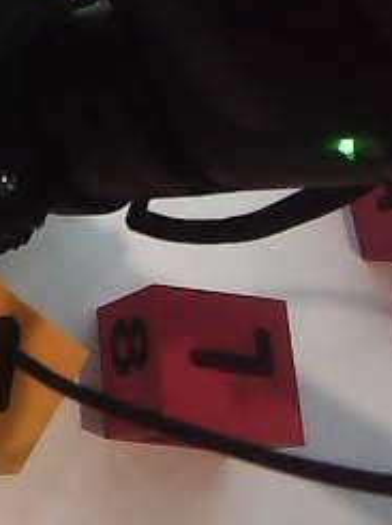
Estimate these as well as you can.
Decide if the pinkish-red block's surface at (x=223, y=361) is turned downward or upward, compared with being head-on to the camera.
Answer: Up
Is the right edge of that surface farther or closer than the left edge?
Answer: Farther
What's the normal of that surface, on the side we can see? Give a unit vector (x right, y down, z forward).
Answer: (0.46, -0.23, -0.86)
